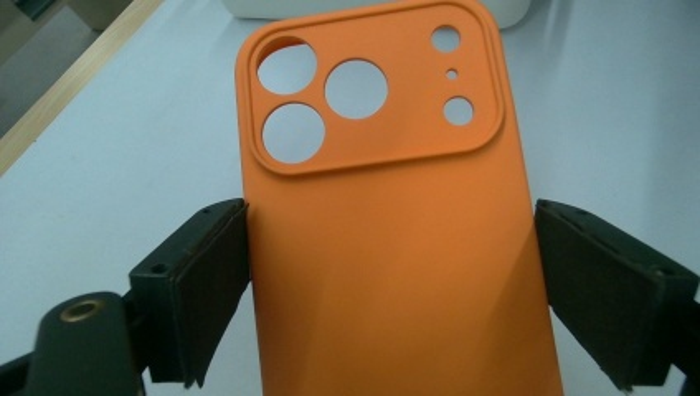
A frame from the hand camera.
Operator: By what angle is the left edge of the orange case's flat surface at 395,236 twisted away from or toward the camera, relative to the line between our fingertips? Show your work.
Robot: Normal (right, down, forward): [-0.07, -0.07, -1.00]
Line between the fingertips: [1.00, 0.00, 0.00]
Result: 4 deg away from the camera
